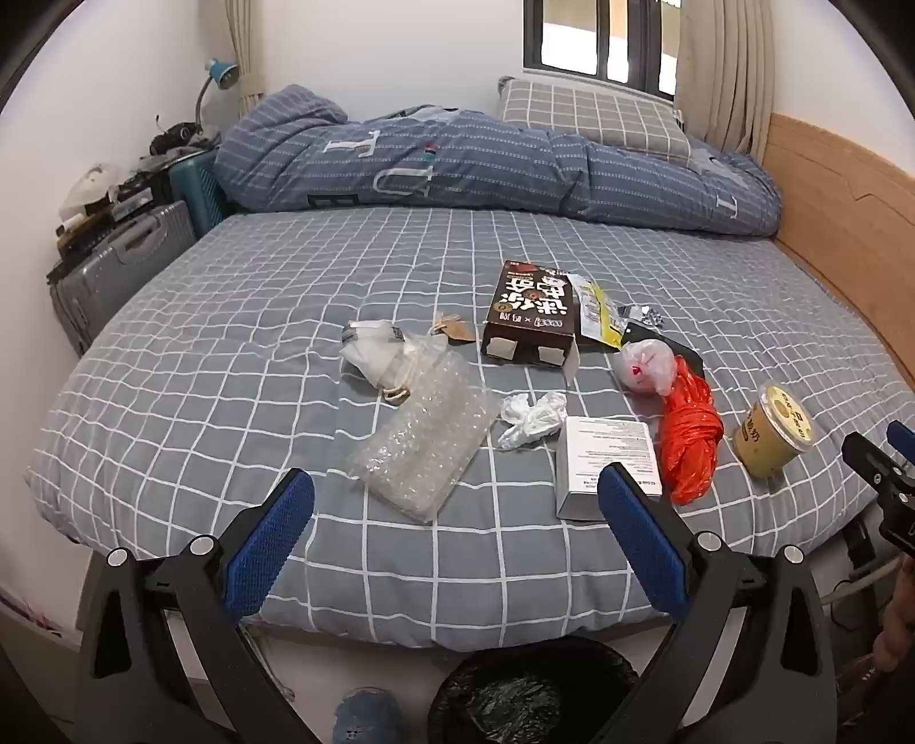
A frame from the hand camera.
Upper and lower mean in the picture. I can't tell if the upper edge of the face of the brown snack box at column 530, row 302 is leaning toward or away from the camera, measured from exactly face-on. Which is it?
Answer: Away from the camera.
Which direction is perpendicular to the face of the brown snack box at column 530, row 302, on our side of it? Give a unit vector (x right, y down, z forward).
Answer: x=0.02, y=-0.72, z=-0.69
